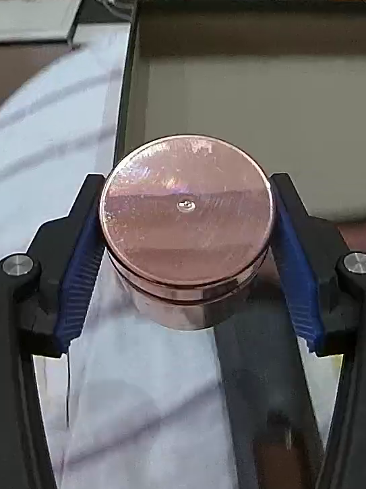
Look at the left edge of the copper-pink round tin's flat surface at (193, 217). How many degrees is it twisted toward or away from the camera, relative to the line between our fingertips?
away by 3 deg
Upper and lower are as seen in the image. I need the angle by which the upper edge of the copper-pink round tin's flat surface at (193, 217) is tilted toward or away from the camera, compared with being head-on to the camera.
away by 20 deg
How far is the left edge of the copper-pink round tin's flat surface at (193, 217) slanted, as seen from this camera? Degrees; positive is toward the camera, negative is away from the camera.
-1
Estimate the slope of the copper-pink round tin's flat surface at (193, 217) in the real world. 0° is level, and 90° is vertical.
11 deg
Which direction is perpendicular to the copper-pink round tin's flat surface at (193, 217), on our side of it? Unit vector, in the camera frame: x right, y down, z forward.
(-0.04, -0.29, -0.96)
